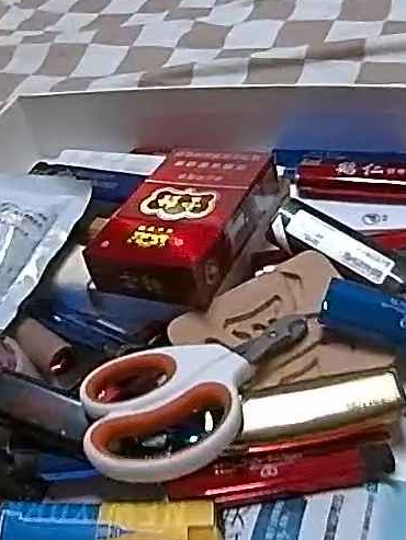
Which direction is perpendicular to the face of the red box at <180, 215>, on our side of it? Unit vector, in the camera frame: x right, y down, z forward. [-0.21, -0.77, -0.61]
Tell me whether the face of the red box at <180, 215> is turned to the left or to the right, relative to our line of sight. left
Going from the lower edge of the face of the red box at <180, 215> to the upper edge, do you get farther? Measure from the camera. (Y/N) Y
